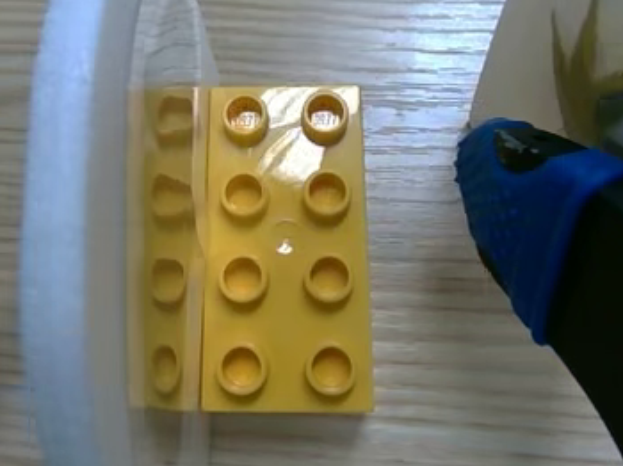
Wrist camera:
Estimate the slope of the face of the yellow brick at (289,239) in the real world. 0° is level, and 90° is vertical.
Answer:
6°
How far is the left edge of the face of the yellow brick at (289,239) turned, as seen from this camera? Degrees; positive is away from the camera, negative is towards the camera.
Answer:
0
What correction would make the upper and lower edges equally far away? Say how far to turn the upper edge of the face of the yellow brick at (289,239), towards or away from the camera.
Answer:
turn it 6° towards the camera
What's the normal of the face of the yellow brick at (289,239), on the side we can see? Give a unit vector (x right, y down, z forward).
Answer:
(0.04, -0.11, -0.99)
